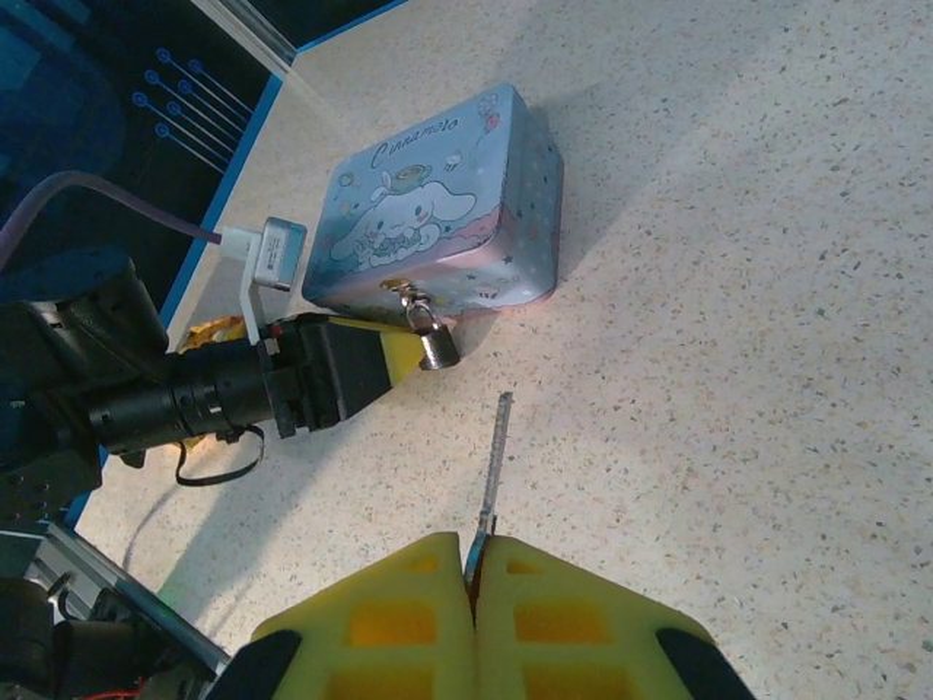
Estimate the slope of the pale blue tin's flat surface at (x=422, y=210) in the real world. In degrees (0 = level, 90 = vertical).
3 degrees
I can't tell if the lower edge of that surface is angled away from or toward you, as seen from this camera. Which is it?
Toward
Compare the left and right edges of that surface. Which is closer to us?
Right
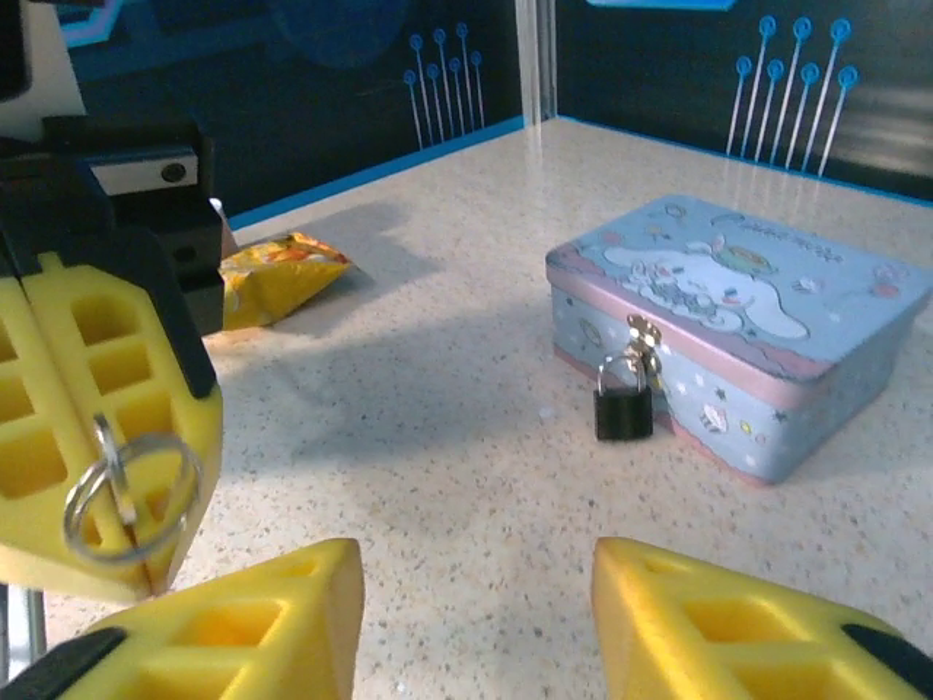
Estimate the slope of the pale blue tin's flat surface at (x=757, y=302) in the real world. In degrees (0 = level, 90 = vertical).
1 degree
